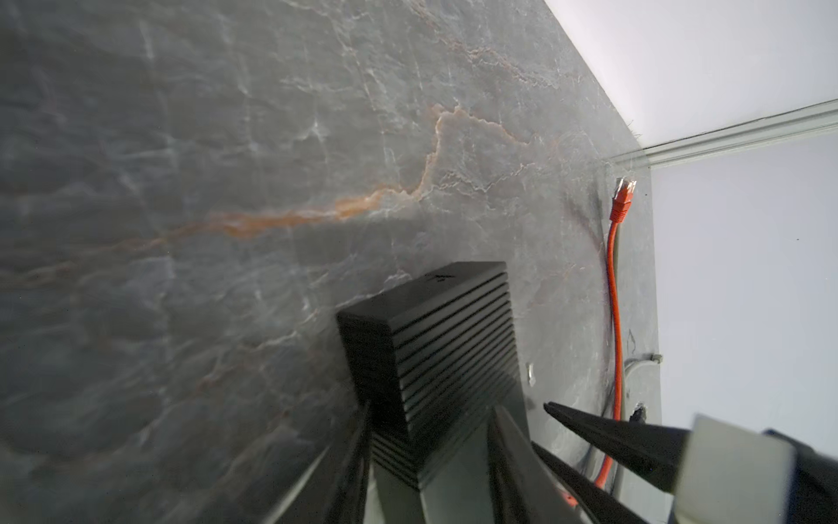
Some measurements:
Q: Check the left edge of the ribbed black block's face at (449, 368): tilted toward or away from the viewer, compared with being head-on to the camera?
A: toward the viewer
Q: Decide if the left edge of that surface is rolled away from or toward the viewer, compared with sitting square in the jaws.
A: toward the viewer
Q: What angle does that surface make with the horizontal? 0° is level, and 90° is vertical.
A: 4 degrees
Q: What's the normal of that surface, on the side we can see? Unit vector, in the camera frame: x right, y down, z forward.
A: x=0.65, y=-0.08, z=-0.76
